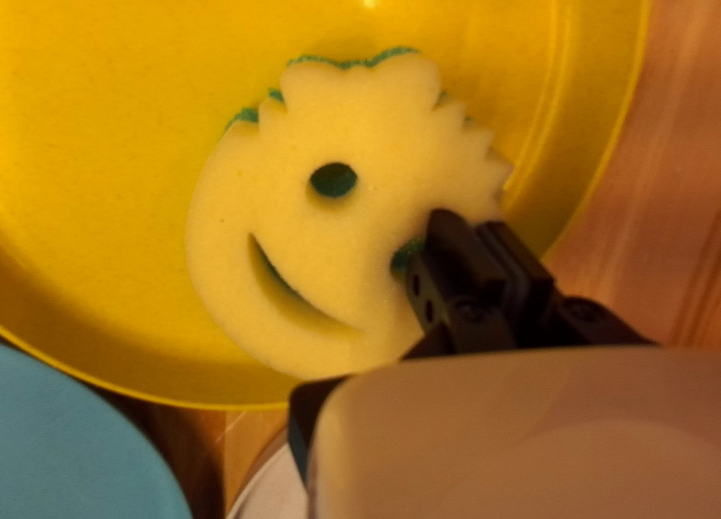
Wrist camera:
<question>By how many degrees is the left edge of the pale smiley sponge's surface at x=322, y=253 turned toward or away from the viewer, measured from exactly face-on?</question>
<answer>Toward the viewer by 2 degrees</answer>
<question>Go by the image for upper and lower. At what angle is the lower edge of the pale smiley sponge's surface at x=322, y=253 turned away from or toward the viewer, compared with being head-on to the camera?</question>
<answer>Away from the viewer by 17 degrees</answer>
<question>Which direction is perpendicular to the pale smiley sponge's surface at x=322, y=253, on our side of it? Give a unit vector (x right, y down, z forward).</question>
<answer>(0.10, 0.31, -0.95)</answer>
